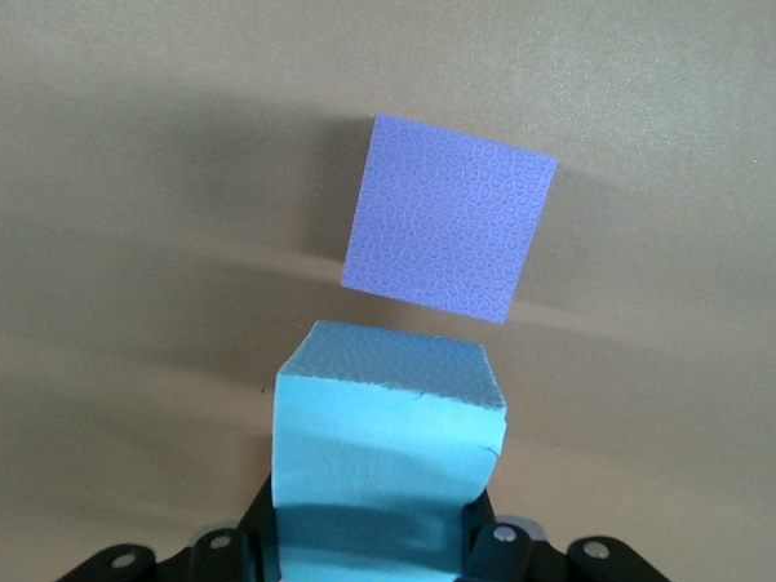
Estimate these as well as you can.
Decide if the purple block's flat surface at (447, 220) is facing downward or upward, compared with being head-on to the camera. Down
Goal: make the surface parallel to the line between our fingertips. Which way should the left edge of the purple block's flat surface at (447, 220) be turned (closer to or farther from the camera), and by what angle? Turn it closer to the camera by 3°
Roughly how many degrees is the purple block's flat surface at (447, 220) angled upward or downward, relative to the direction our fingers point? Down by 13°
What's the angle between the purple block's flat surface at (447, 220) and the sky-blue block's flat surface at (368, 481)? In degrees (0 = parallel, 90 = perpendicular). 5°
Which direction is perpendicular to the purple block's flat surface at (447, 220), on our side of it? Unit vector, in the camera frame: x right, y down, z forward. [-0.08, 0.30, -0.95]
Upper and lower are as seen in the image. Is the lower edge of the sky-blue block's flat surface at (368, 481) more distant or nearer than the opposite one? More distant
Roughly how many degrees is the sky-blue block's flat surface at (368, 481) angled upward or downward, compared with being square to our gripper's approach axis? Down by 8°
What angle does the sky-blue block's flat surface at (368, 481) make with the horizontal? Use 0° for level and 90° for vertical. 6°
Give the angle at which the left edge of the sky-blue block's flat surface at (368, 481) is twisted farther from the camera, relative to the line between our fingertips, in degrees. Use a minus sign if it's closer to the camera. 4
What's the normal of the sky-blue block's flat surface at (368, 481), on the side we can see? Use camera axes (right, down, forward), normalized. [-0.09, 0.21, -0.97]
